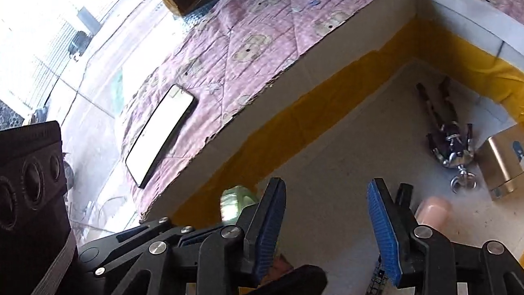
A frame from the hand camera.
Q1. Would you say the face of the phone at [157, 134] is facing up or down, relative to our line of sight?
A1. Up

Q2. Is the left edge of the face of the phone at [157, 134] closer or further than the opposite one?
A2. Further

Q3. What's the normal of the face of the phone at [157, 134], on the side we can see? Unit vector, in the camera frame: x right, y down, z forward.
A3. (-0.47, -0.35, -0.81)

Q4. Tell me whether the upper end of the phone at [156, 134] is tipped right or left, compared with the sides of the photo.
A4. Right

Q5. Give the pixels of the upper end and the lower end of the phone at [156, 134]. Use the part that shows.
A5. [186, 89] and [131, 181]

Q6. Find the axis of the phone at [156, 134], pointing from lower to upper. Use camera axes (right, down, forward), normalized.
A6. (0.54, -0.84, 0.05)

